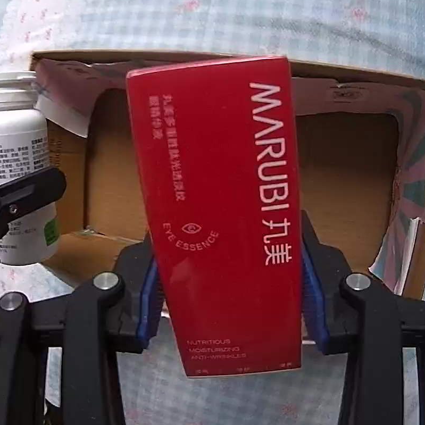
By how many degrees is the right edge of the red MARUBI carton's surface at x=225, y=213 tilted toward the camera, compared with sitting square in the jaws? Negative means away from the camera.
0
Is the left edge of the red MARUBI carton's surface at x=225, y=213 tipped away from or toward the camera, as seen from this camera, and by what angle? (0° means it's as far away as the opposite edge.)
away from the camera by 1°
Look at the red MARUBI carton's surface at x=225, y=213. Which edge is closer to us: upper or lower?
the upper edge
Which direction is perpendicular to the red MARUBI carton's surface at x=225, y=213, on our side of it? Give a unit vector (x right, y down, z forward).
x=-0.05, y=0.35, z=-0.93
